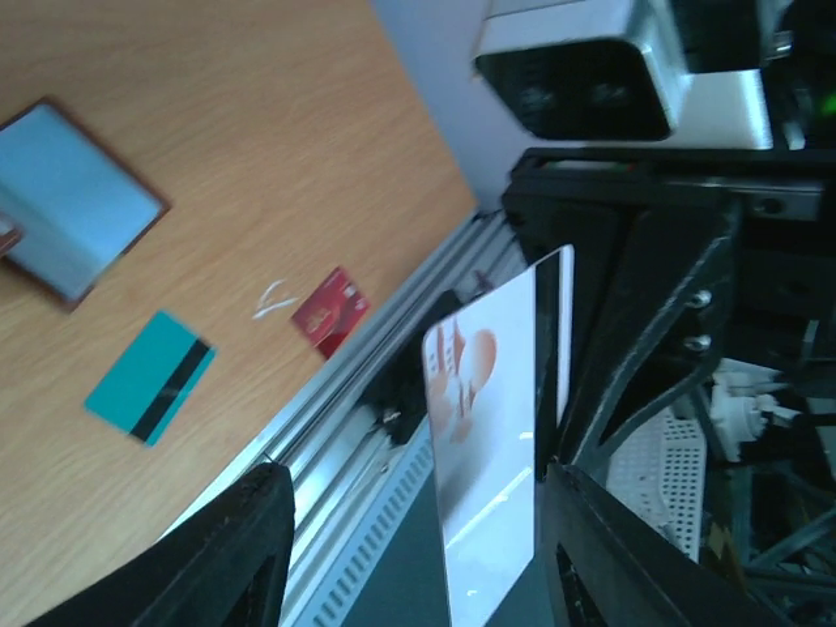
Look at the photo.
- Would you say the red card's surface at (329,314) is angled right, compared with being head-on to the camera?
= yep
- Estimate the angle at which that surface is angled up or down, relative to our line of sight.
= 14 degrees up
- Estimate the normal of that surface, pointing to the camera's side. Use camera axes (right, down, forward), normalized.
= (0.73, -0.20, -0.65)
